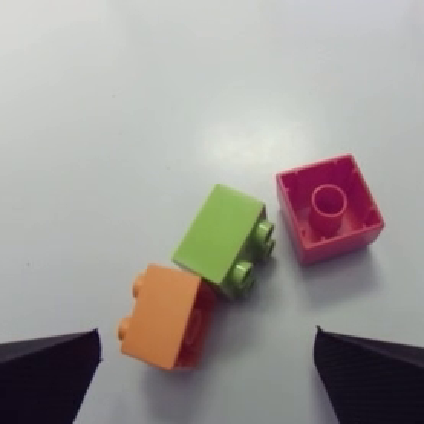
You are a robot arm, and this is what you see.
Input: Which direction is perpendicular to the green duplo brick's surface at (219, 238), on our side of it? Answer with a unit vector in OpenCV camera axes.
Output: (-0.19, -0.42, -0.89)
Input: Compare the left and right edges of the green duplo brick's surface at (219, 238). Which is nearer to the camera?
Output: right
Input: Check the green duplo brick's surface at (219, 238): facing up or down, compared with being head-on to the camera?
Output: up
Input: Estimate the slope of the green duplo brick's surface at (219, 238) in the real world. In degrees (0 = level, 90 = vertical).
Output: 0 degrees
